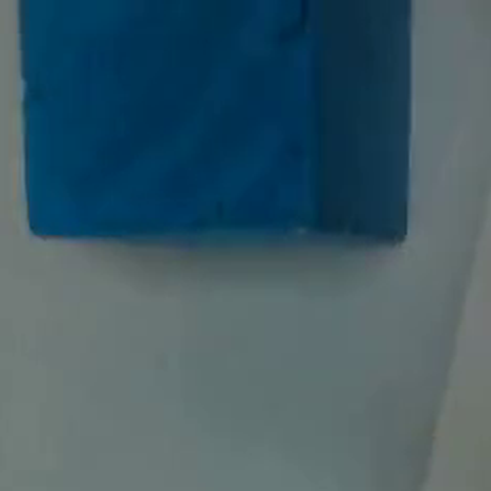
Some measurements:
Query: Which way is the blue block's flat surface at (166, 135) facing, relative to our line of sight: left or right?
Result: Left
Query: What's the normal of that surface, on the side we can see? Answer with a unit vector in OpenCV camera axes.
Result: [-0.39, -0.07, -0.92]
